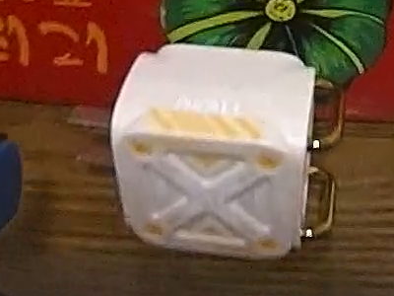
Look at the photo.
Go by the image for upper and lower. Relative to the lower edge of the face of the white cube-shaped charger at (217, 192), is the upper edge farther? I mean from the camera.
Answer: no
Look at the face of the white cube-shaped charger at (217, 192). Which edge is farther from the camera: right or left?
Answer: left
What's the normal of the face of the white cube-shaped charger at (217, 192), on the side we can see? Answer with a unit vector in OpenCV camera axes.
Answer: (-0.21, 0.66, -0.72)
